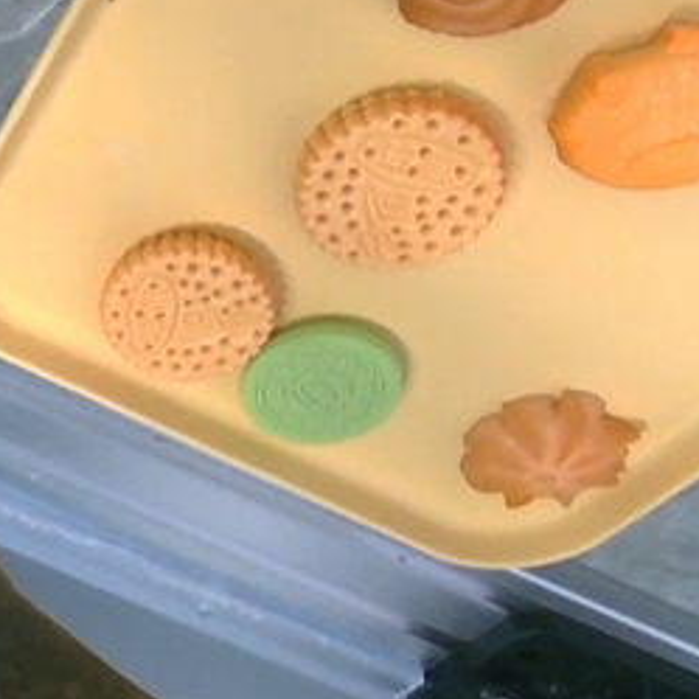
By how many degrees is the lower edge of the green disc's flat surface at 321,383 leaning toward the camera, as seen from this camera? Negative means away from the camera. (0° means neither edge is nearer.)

-41

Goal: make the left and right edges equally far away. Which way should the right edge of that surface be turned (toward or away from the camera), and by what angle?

Turn it toward the camera by 7°.

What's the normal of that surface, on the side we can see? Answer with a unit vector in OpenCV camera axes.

x=0.12, y=0.63, z=-0.77

